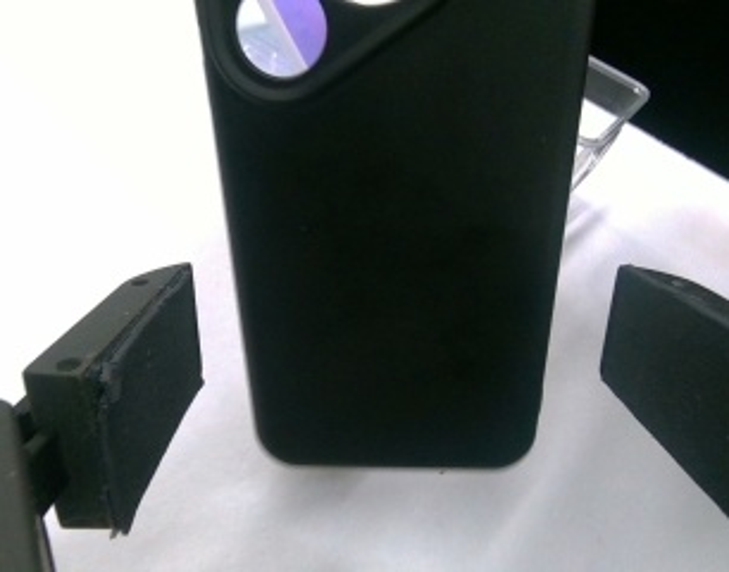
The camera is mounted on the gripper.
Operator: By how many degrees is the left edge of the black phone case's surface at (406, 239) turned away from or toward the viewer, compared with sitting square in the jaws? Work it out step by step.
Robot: Normal (right, down, forward): [0.00, 0.38, -0.93]
Line between the fingertips: [1.00, 0.00, 0.03]
Result: away from the viewer by 2°
